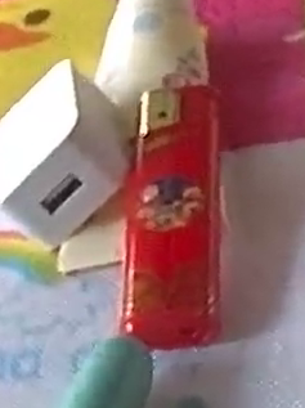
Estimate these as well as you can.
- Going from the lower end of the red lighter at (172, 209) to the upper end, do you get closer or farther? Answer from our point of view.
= farther
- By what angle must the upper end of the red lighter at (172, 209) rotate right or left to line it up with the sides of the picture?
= turn it left by 2°
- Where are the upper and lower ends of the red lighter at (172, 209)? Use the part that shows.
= (180, 68) and (169, 350)
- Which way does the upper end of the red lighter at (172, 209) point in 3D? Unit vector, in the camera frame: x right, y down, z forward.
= [0.04, -0.73, 0.69]
